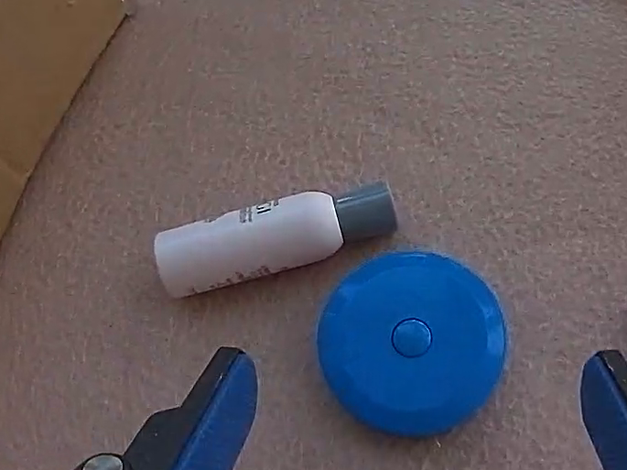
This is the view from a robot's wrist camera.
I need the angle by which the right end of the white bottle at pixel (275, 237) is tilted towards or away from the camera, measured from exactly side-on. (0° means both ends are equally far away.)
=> towards by 5 degrees
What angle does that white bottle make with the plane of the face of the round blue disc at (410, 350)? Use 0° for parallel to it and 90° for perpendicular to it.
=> 3 degrees
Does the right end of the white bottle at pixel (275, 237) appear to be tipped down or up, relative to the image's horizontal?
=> up
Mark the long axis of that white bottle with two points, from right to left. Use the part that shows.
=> (393, 203) and (159, 272)
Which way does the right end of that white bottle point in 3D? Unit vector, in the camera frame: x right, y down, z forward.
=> [0.96, -0.28, -0.02]
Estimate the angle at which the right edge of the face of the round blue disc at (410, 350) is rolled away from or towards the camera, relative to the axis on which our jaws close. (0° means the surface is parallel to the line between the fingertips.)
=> towards by 2 degrees
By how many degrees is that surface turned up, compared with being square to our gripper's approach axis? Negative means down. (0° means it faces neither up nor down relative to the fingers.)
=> 41
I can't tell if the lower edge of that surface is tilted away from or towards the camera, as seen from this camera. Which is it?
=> towards
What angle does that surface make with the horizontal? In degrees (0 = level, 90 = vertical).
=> 1 degree
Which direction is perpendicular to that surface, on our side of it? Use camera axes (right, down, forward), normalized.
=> [-0.19, -0.40, -0.90]
